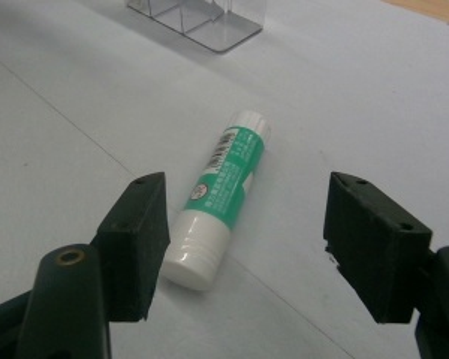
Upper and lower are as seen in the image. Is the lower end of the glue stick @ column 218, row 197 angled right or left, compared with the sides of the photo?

Left

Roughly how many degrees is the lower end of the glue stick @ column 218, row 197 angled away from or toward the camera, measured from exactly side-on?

33° toward

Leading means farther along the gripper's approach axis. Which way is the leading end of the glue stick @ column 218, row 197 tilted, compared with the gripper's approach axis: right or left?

Right

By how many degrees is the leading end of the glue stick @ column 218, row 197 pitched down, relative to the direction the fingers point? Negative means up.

-36

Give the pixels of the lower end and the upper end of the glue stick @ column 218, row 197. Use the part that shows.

column 178, row 284 and column 256, row 112

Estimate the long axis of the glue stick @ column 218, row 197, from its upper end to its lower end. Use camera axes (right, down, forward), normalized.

[-0.35, 0.76, -0.55]

